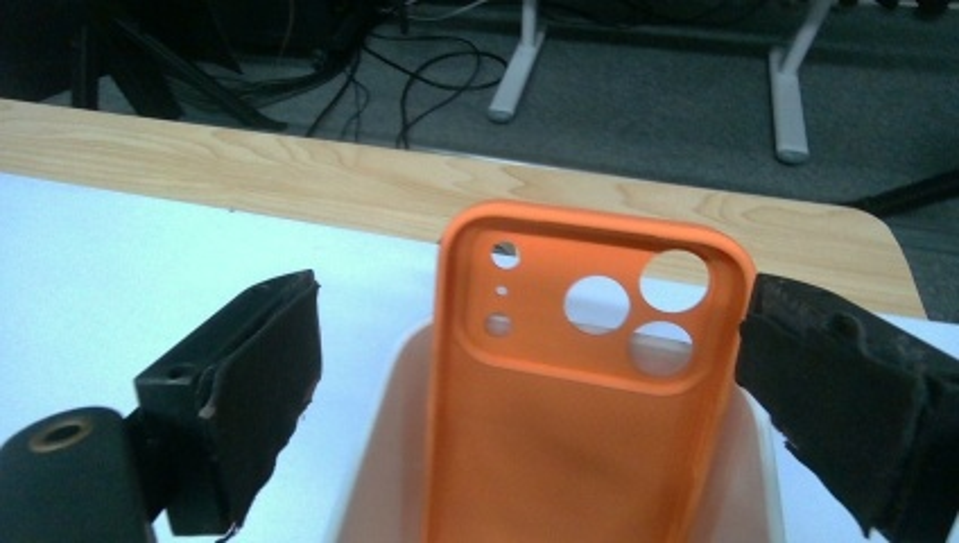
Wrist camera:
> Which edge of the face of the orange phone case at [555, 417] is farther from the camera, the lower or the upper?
Lower
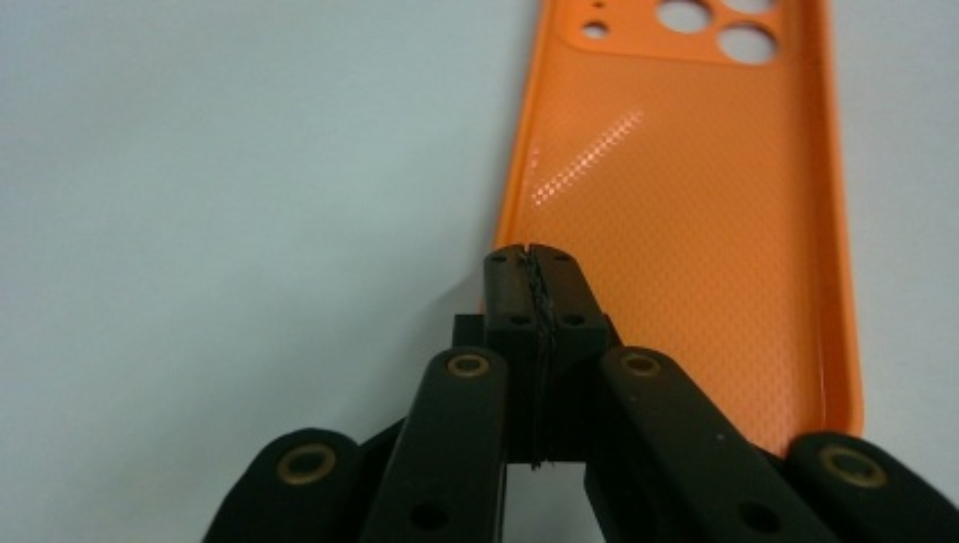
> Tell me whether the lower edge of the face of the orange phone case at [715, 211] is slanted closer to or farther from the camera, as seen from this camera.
Closer
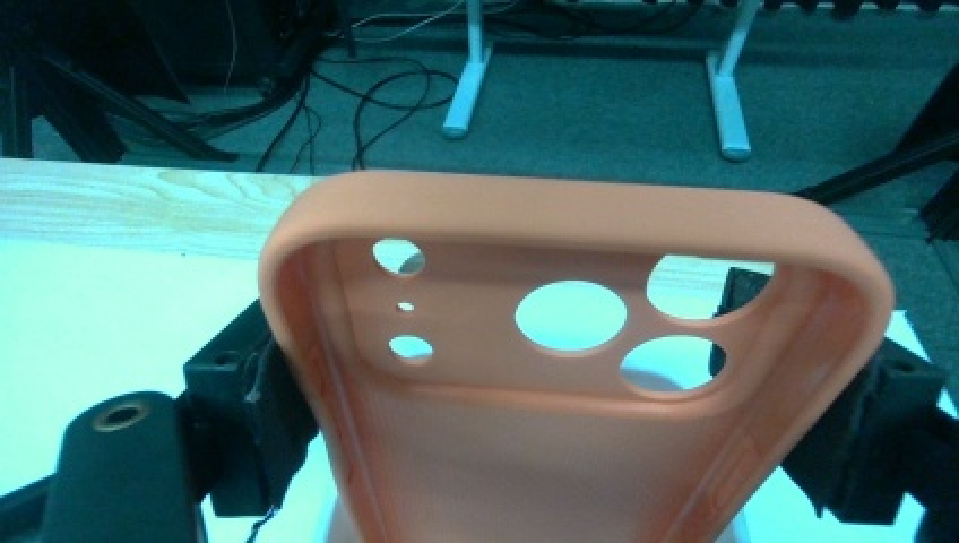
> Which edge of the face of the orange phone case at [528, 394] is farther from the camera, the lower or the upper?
Lower
